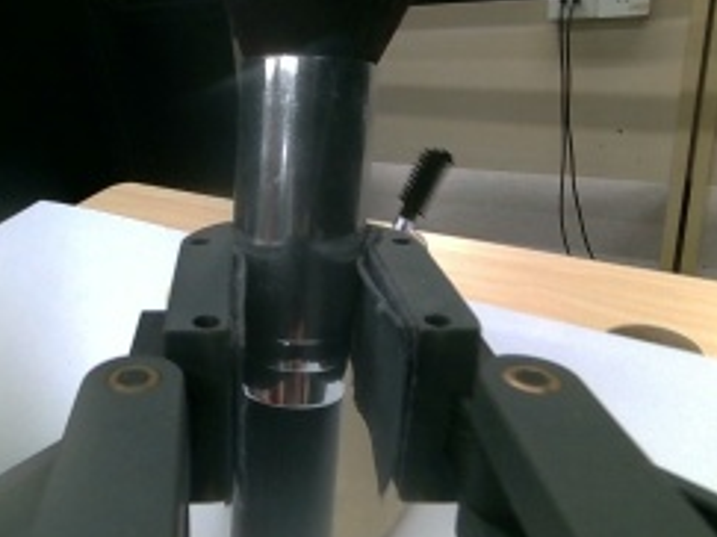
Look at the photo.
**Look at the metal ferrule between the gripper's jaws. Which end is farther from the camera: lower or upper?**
lower

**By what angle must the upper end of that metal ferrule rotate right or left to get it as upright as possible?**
turn it 11 degrees left

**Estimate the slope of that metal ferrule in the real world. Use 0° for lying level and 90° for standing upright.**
70 degrees

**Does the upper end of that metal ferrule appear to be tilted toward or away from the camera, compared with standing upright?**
away

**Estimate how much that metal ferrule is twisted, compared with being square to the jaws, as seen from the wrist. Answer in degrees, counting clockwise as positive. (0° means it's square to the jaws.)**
0

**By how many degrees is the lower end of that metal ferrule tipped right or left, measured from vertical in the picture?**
2 degrees left

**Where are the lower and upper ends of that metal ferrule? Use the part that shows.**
(293, 406) and (303, 57)

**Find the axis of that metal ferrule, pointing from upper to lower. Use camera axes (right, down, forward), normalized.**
[-0.05, 0.97, 0.23]

